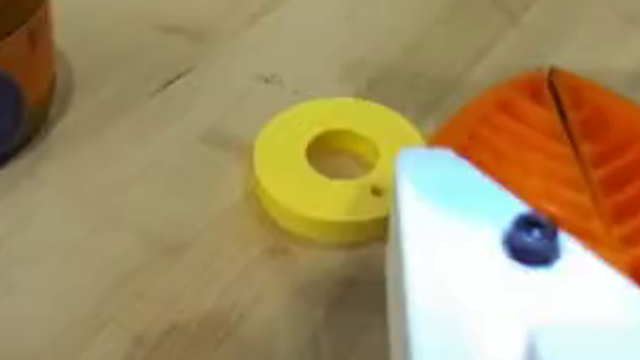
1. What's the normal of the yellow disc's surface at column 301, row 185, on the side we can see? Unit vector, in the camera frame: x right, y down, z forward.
(0.01, -0.69, -0.72)
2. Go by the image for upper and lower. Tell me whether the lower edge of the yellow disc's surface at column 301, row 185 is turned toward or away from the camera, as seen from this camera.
Toward
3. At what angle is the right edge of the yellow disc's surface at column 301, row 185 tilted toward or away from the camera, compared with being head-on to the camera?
1 degree toward
